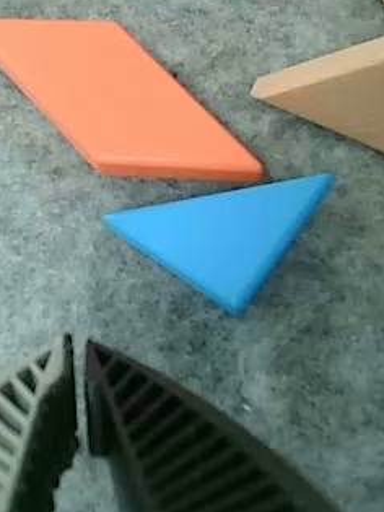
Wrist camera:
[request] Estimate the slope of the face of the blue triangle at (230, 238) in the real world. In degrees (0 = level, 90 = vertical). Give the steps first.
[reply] Normal (right, down, forward): (-0.06, -0.28, -0.96)
Up: (-0.03, -0.23, -0.97)
Result: 3 deg
